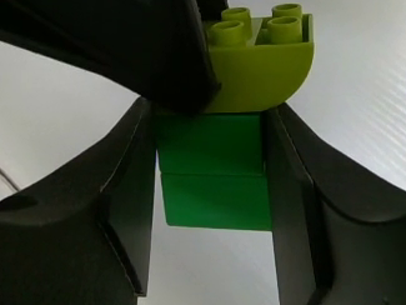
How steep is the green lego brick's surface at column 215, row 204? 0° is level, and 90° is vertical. 17°
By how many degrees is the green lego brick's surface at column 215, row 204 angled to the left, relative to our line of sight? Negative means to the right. 11
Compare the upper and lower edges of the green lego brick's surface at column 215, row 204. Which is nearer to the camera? upper
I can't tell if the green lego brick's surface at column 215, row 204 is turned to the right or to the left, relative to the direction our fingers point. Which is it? left
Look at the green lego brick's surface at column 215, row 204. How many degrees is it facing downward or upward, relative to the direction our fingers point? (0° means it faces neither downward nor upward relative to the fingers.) 30° up
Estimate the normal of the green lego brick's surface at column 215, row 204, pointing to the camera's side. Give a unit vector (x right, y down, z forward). x=-0.18, y=0.52, z=-0.83
